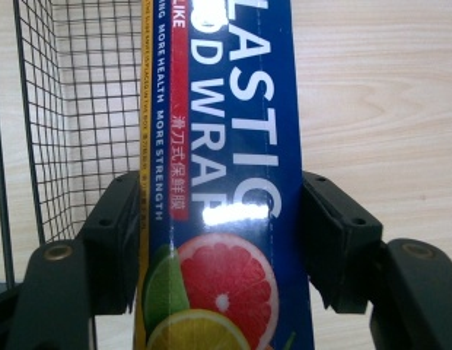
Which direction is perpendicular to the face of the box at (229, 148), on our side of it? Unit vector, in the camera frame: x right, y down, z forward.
[0.27, -0.19, -0.94]
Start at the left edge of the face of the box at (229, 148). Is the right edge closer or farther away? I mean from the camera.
Farther away.
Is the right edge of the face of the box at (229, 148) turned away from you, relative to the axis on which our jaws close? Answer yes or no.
Yes.
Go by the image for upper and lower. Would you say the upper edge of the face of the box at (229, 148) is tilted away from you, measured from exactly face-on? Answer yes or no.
Yes.
